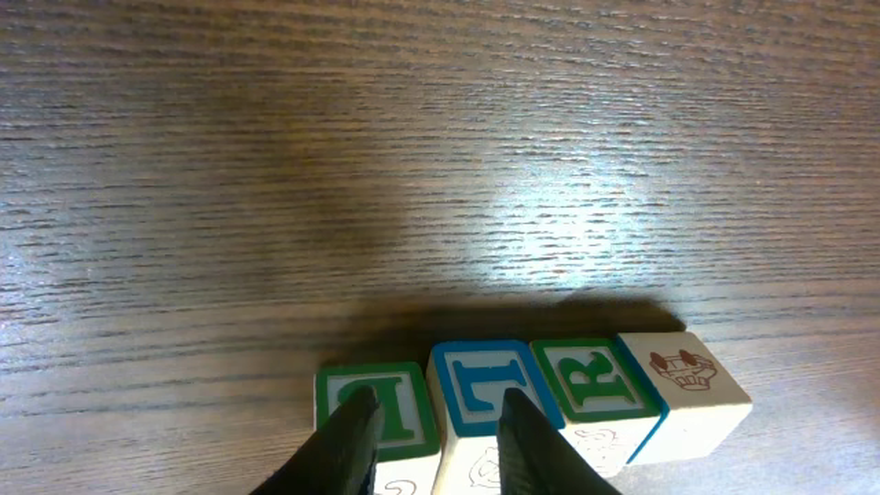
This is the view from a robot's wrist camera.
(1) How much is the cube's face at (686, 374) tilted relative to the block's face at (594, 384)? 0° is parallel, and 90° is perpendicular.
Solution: 2°.
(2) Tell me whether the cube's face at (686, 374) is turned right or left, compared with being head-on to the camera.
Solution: Right.
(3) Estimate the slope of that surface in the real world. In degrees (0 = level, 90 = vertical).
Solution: 88°.
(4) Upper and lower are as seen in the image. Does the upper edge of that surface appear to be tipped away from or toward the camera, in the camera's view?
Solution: Away.
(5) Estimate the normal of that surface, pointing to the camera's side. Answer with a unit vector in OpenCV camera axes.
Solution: (0.21, -0.80, -0.56)
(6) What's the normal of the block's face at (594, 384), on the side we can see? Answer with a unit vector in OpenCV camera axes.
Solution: (0.20, -0.79, -0.58)
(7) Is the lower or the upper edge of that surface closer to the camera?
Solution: Lower.
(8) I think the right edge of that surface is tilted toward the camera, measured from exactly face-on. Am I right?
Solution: Nope.
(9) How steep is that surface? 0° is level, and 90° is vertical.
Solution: 87°.
